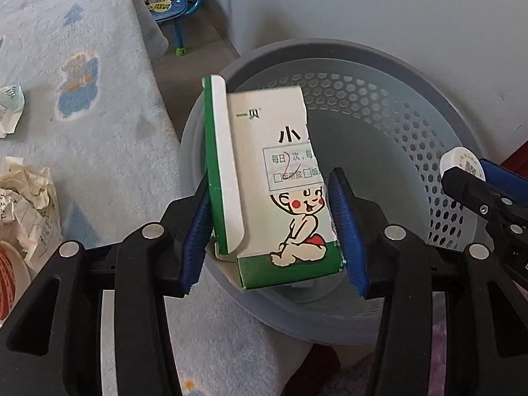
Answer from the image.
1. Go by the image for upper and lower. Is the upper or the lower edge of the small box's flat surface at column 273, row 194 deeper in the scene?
the upper edge
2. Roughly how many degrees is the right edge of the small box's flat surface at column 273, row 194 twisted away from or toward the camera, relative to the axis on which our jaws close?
away from the camera by 4°
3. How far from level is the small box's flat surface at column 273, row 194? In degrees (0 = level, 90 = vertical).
3°
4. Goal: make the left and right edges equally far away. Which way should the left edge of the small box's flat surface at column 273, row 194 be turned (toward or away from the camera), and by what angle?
turn it away from the camera by 5°
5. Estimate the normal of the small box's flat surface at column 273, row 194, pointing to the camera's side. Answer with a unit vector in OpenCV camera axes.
(0.05, -0.31, -0.95)
